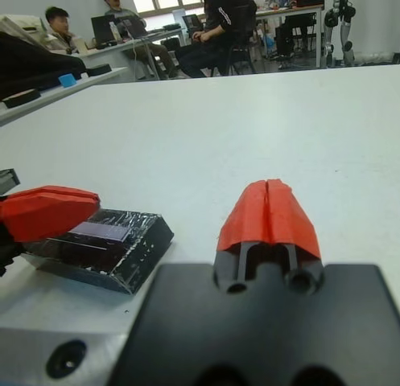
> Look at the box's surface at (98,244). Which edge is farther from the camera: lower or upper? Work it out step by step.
Normal (right, down, forward): x=-0.32, y=-0.76, z=-0.56
Result: upper
